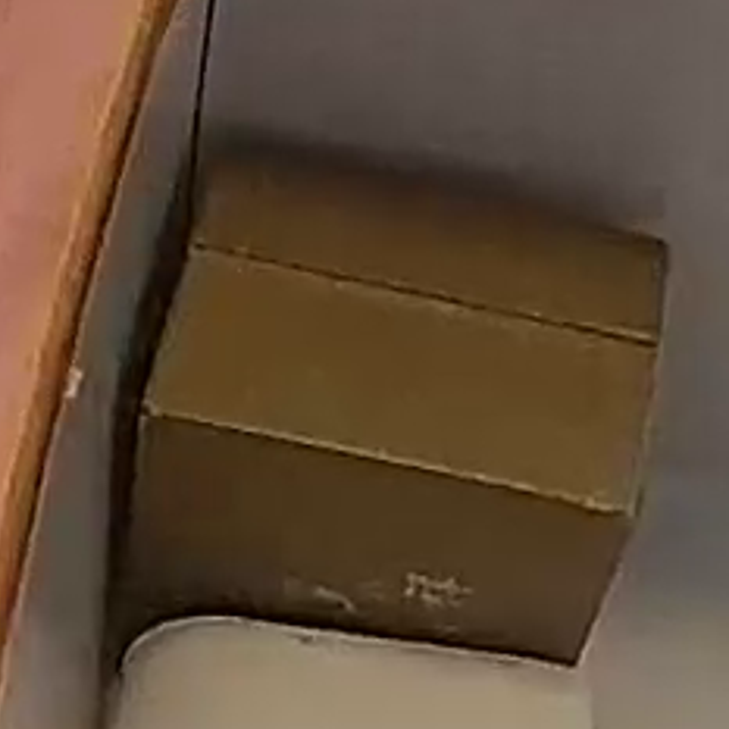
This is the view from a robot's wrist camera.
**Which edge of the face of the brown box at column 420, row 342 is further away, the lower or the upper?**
upper

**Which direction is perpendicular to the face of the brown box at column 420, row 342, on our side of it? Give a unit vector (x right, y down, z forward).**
(0.14, -0.58, -0.80)

